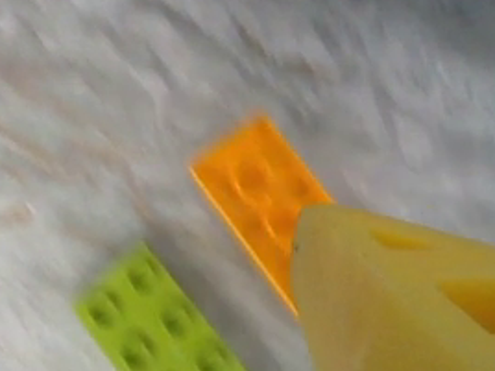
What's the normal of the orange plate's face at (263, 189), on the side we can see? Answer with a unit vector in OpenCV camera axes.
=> (0.11, 0.00, -0.99)
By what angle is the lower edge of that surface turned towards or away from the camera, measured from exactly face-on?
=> 0°
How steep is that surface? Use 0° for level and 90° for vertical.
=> 3°
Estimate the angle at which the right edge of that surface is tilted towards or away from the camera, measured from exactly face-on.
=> away from the camera by 7°
